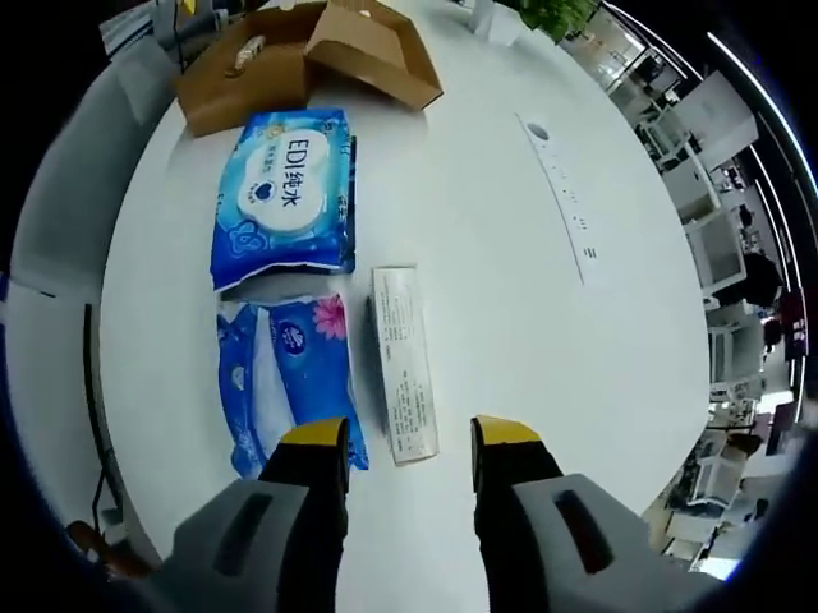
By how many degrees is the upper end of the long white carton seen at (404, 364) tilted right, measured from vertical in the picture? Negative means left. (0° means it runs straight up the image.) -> -7
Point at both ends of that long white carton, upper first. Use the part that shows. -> (393, 266) and (416, 462)
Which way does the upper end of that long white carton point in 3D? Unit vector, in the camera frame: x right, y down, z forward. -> [-0.11, -0.98, 0.18]
